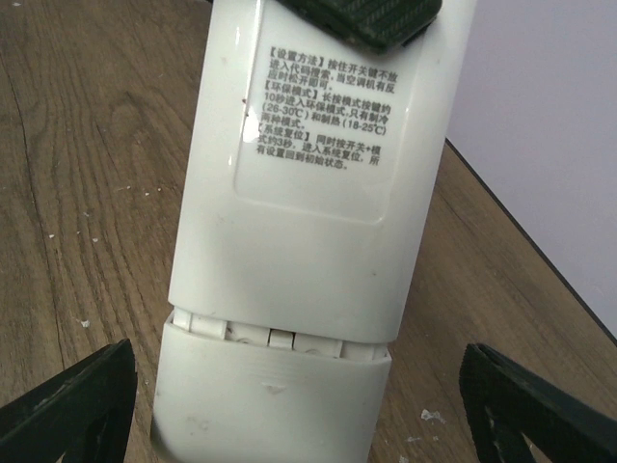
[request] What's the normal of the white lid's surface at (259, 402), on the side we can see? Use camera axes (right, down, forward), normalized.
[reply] (0.08, 0.07, -0.99)
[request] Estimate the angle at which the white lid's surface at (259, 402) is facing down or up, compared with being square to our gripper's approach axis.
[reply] 21 degrees up
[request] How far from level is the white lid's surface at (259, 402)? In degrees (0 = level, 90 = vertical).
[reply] 42 degrees
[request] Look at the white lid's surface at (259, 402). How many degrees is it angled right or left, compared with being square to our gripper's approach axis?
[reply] 5 degrees right
